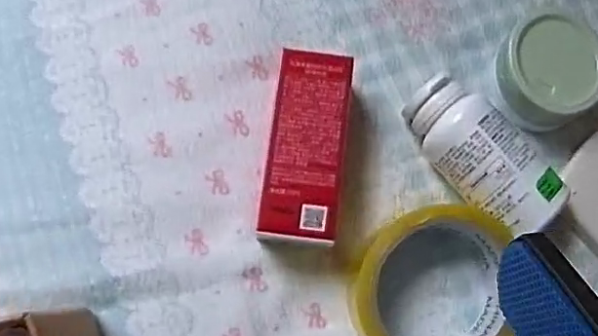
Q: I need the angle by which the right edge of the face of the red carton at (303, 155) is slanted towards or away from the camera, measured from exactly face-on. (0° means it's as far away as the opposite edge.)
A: Away by 4°.
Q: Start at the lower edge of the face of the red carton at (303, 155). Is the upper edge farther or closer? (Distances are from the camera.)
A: Farther.
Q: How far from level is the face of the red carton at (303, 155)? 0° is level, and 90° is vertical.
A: 2°.
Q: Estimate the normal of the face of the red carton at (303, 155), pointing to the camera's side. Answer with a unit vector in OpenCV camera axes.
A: (0.06, -0.18, -0.98)
